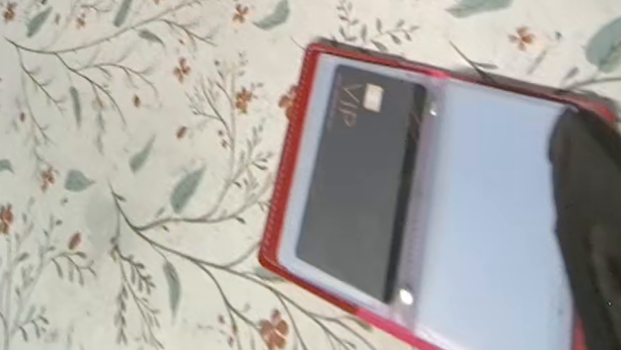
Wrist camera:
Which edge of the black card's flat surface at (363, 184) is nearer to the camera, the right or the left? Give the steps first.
Normal (right, down, forward): [-0.56, -0.16, -0.81]
Result: the right edge
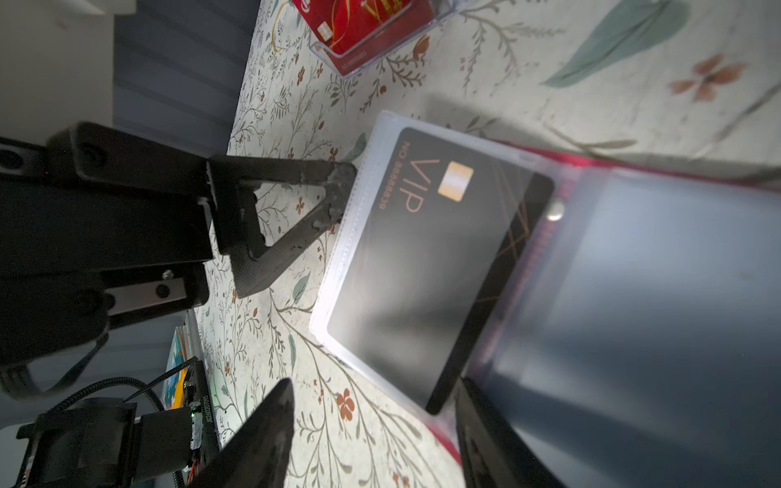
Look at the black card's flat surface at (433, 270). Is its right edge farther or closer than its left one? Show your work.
Normal (right, down, forward): [-0.42, 0.03, -0.91]
Result: closer
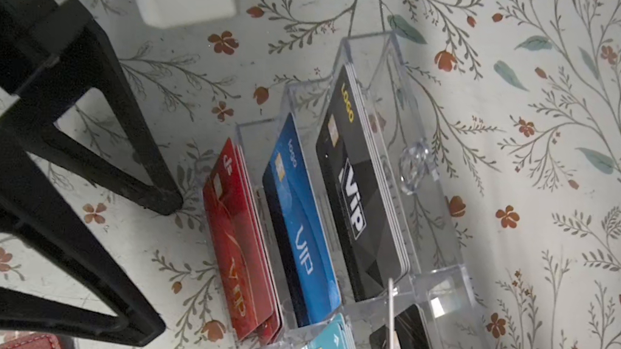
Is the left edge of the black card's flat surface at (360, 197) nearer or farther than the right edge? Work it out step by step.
Normal (right, down, forward): [-0.91, 0.03, -0.41]
Result: farther
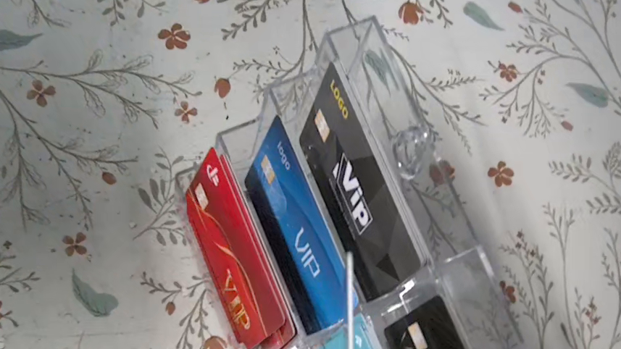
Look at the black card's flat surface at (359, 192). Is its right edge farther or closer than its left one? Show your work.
Normal (right, down, forward): [-0.85, 0.19, -0.48]
Result: closer
